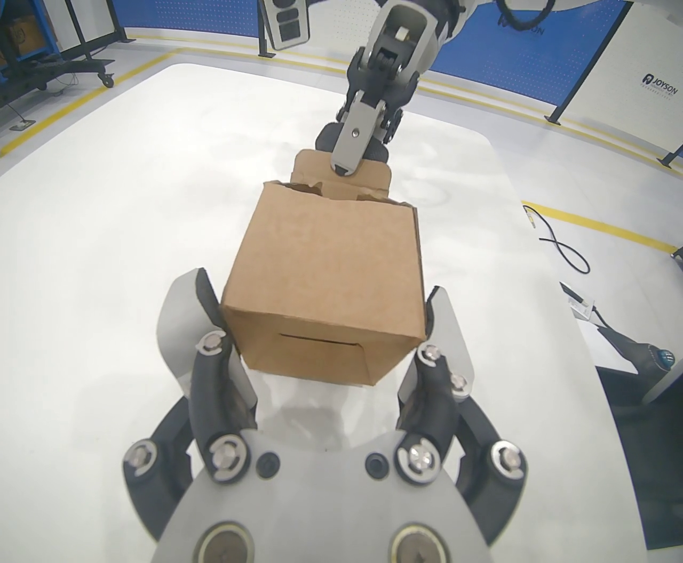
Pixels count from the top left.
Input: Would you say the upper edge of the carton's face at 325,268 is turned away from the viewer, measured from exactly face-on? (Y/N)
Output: Y
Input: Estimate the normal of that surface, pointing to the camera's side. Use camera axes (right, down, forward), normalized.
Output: [0.13, -0.61, -0.78]
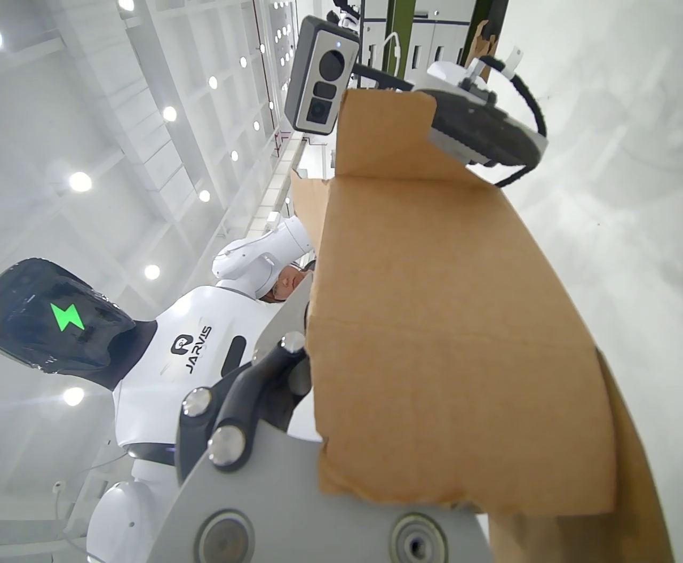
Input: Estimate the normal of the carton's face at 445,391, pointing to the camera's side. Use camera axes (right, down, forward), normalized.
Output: [0.02, -0.41, -0.91]
